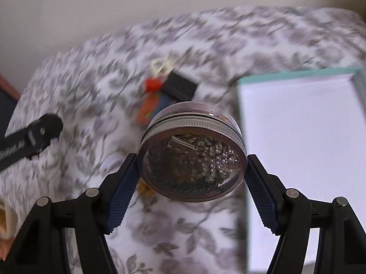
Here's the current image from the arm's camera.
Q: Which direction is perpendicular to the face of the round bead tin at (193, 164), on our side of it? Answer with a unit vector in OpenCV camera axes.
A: (-0.10, 0.54, -0.84)
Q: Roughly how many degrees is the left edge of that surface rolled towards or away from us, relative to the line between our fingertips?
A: 4 degrees away
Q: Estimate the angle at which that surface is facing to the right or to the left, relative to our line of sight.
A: 4 degrees left
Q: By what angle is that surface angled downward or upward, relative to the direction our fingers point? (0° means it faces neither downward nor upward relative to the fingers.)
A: 8 degrees down
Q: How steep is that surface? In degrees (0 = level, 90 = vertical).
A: 55 degrees
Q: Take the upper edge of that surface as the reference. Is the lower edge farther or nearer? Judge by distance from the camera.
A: farther
